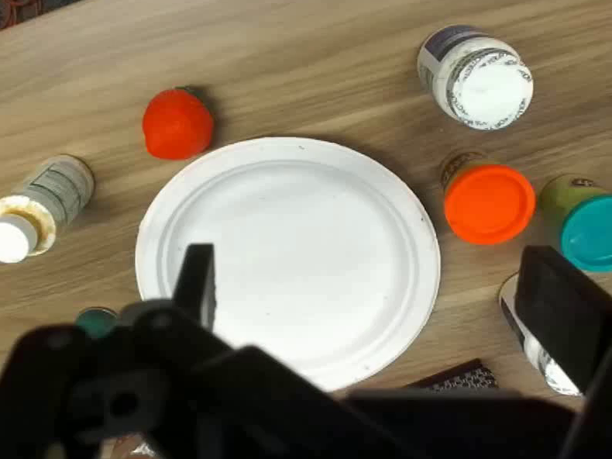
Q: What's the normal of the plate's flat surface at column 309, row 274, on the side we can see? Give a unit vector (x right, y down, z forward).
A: x=-0.02, y=0.47, z=-0.88
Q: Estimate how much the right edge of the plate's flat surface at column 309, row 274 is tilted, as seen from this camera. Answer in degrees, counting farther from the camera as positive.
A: -1
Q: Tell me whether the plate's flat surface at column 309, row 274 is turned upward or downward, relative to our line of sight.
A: down
